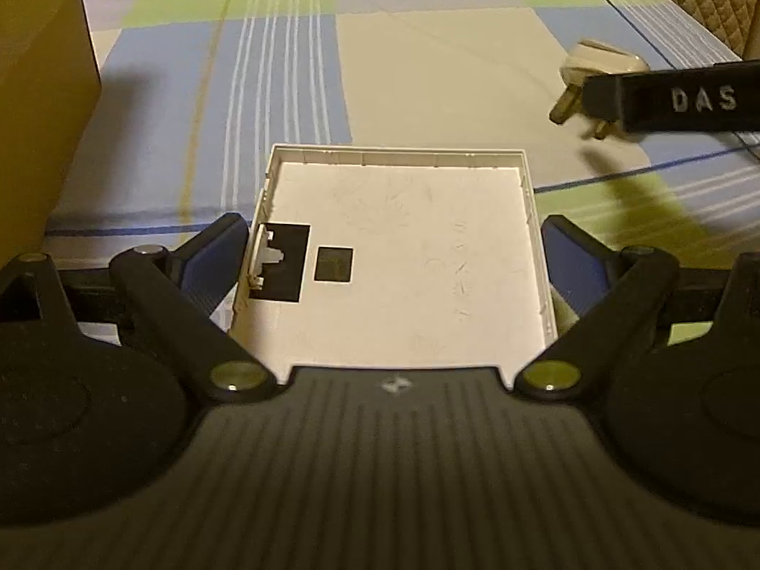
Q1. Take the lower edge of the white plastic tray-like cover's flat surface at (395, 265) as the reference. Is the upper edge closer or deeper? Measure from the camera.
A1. deeper

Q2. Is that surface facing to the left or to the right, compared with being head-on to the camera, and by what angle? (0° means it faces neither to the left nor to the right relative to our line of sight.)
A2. to the left by 3°

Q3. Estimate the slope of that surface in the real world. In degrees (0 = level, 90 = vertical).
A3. 9°

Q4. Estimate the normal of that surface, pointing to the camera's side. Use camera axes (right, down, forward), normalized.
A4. (-0.06, -0.45, -0.89)

